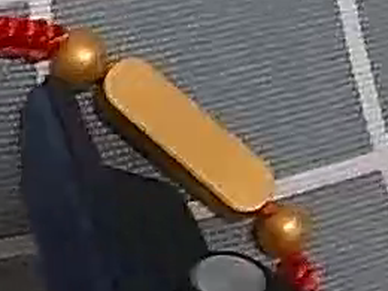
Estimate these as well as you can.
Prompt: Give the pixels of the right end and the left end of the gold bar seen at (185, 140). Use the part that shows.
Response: (265, 207) and (105, 71)

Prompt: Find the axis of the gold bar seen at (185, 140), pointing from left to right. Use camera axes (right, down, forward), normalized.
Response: (0.76, 0.64, 0.12)

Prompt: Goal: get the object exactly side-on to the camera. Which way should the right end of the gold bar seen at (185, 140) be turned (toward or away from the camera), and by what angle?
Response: Turn it 6° toward the camera.

